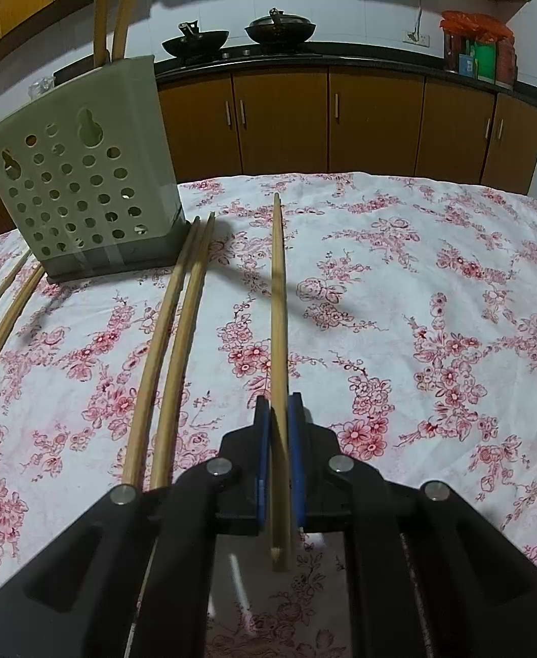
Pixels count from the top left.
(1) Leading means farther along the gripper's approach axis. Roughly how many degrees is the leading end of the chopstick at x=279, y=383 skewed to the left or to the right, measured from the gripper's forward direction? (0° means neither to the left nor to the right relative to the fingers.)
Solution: 0 degrees
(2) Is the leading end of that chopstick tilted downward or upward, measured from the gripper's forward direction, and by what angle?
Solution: up by 34 degrees
